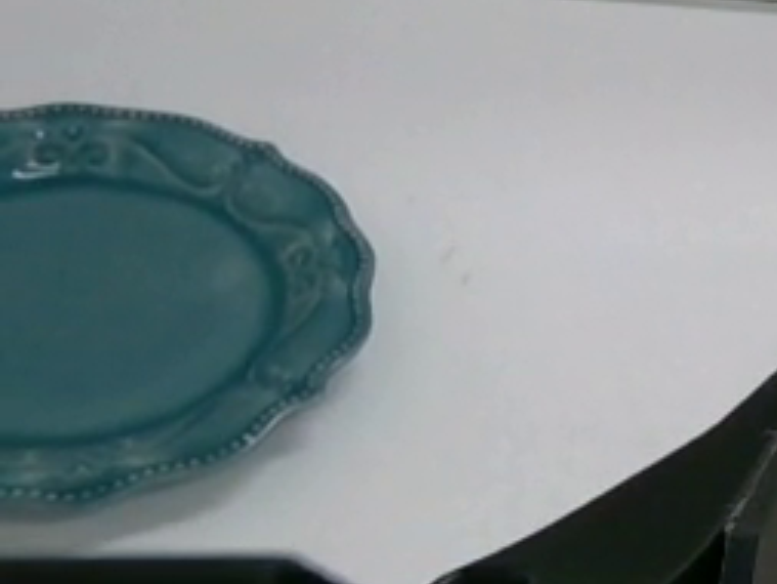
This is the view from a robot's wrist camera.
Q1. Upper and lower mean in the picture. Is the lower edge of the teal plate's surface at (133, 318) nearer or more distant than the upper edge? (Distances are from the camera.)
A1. nearer

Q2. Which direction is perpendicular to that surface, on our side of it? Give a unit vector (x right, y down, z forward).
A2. [0.05, -0.68, -0.74]

